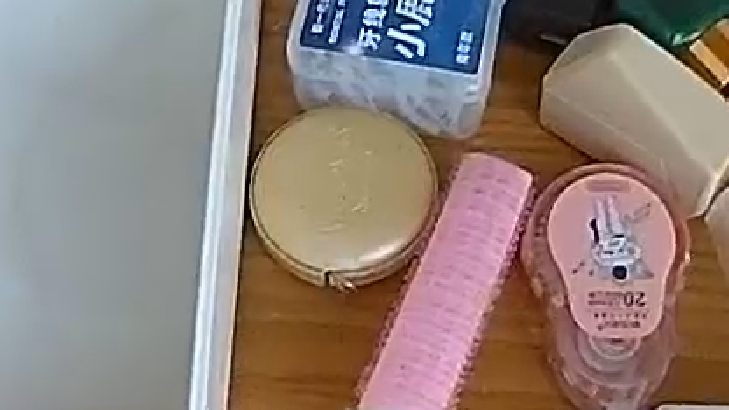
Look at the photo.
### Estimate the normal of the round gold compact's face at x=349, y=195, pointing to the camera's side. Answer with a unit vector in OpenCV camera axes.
(-0.03, -0.40, -0.91)

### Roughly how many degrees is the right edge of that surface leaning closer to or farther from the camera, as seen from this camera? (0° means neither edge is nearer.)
Closer to the camera by 3°

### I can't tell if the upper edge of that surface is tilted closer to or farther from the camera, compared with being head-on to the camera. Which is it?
Farther from the camera

